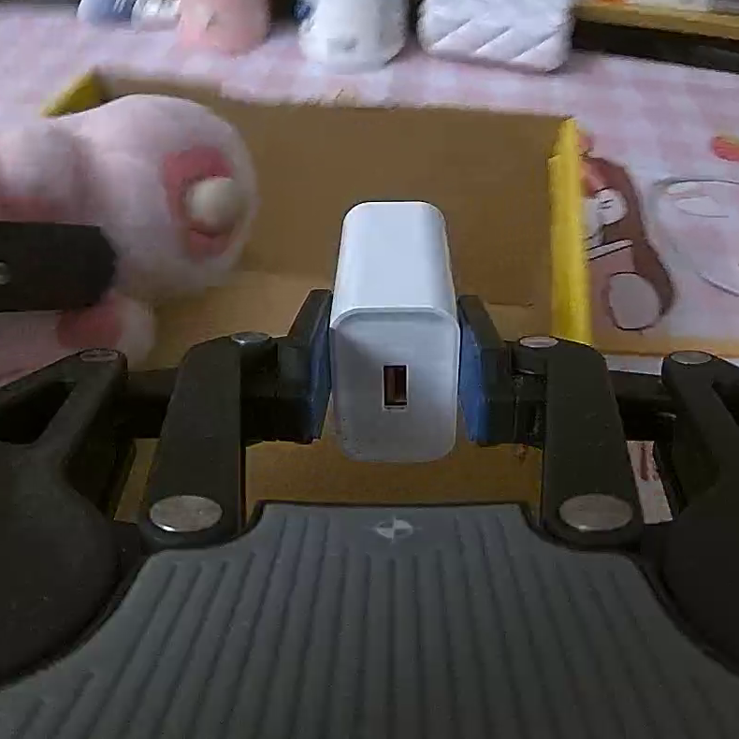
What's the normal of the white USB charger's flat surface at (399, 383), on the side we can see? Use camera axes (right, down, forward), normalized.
x=-0.05, y=0.45, z=-0.89
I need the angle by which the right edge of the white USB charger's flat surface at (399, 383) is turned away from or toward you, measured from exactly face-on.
1 deg toward me
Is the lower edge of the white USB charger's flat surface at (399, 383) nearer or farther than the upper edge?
farther
